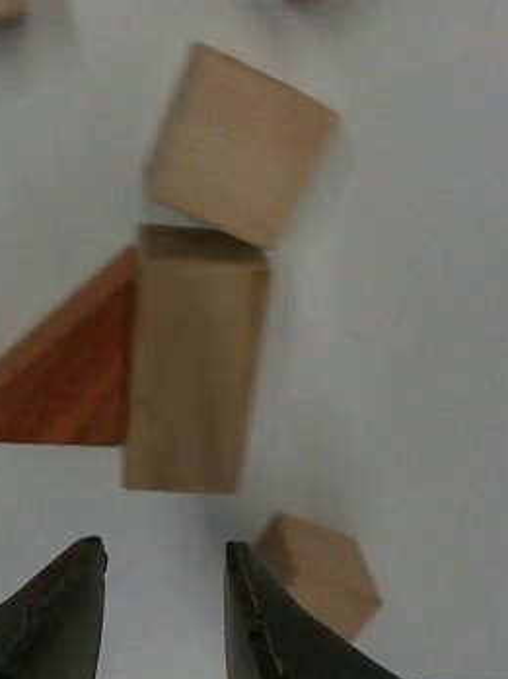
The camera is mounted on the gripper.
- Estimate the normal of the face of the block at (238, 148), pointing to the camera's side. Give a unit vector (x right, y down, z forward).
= x=0.15, y=0.39, z=-0.91
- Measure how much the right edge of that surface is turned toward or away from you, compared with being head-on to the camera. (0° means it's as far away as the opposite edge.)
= 8 degrees away.
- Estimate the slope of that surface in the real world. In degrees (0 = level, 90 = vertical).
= 1 degree.
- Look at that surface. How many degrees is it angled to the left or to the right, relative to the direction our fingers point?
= 5 degrees right.
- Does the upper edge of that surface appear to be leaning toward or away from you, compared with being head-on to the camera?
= Toward.
